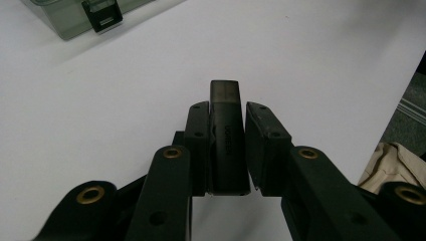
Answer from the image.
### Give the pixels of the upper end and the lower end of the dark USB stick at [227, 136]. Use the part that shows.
[224, 80] and [229, 194]

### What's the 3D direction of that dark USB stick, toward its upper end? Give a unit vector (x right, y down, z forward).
(0.00, -0.85, 0.52)

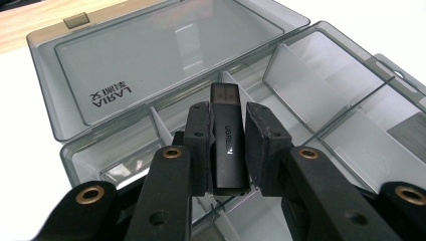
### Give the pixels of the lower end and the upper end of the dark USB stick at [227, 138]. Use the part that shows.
[233, 195] and [223, 83]

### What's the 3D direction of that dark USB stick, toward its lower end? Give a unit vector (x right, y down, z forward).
(0.03, 0.79, -0.61)

